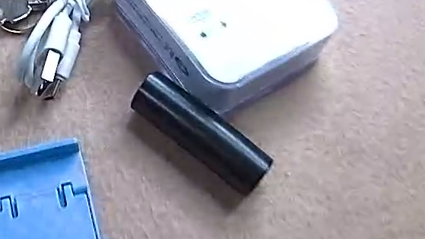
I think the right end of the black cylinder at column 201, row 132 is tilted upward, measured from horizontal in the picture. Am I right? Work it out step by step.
Ends: right column 261, row 181; left column 139, row 85
Result: no

